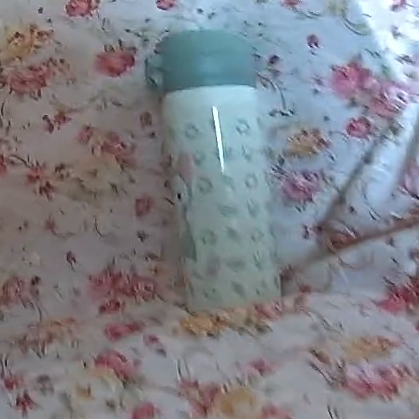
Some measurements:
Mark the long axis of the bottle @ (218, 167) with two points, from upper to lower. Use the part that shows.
(197, 30) and (235, 307)
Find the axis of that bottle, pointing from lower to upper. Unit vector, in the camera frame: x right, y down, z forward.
x=-0.12, y=-0.99, z=-0.05
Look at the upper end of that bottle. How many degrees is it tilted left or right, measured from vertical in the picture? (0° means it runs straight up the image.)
8° left
